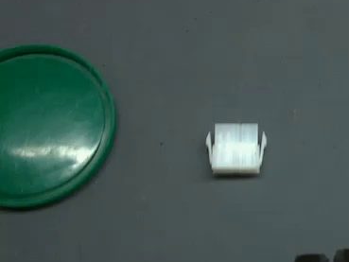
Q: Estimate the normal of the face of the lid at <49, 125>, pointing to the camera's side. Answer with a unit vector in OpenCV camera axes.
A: x=-0.11, y=-0.32, z=-0.94
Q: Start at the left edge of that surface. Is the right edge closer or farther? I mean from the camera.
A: closer
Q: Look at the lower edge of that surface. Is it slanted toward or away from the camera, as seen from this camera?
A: toward
